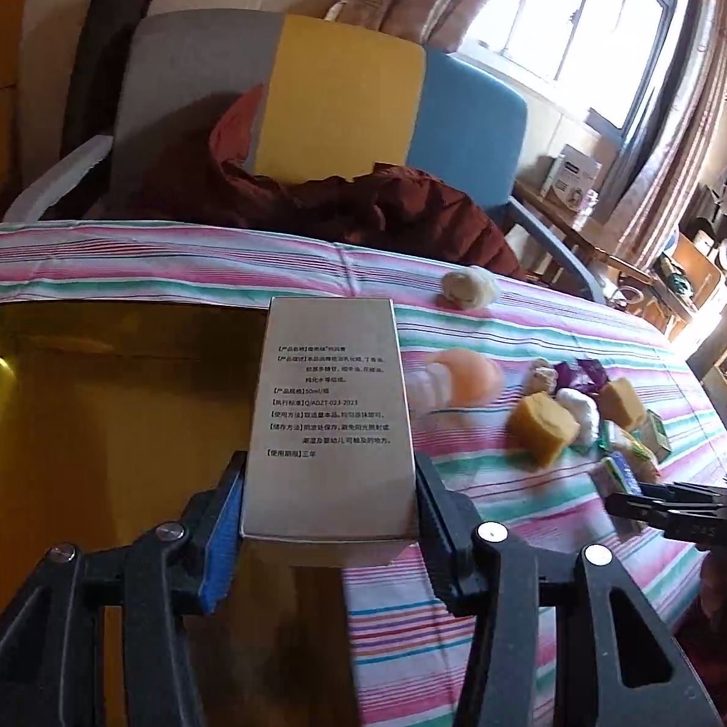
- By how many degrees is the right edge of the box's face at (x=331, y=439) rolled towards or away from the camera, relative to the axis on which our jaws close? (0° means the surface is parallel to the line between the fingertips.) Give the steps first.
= Normal (right, down, forward): [0.09, -0.58, -0.81]
Line between the fingertips: [0.99, 0.01, 0.10]
Result: 0°
